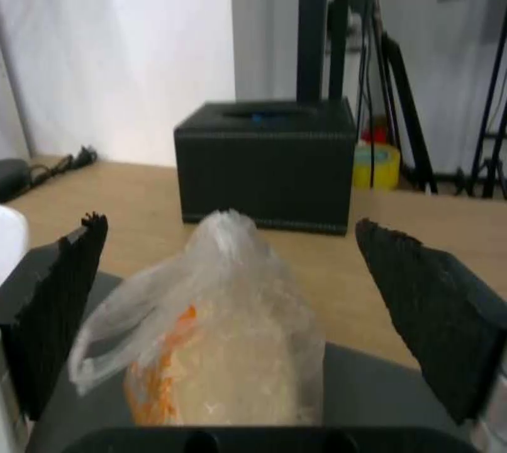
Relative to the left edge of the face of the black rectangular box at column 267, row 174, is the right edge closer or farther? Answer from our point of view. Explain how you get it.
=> Normal (right, down, forward): (-0.18, 0.45, -0.88)
Result: Closer.
